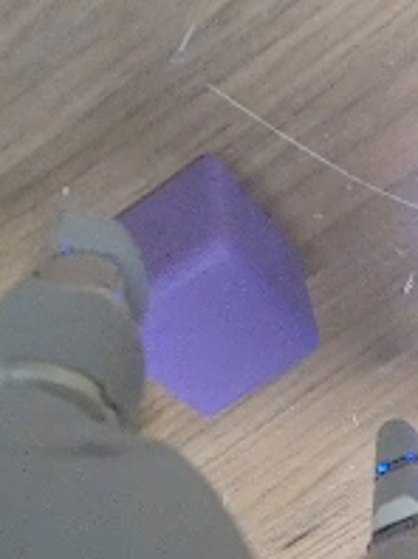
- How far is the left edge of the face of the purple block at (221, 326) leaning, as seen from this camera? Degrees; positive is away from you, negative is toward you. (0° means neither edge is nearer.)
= -7
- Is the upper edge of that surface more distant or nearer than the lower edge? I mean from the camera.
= Nearer.
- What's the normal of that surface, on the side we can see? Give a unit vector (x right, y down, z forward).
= (0.08, 0.53, -0.84)
